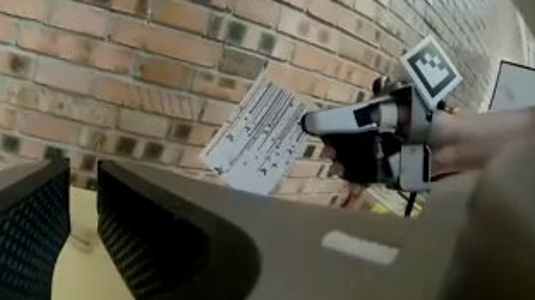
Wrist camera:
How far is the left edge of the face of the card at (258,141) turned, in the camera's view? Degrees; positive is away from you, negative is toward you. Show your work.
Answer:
Normal (right, down, forward): x=0.24, y=-0.02, z=-0.97
Result: -12
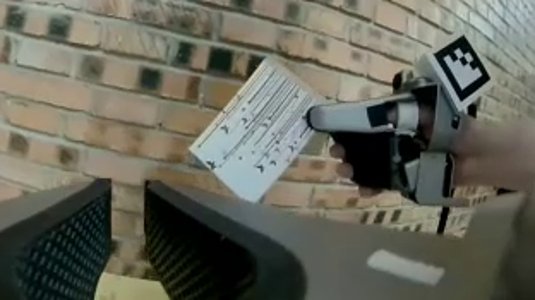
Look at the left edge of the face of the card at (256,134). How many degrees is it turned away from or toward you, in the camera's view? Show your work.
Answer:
Normal (right, down, forward): x=0.14, y=0.07, z=-0.99
Result: toward me by 6 degrees
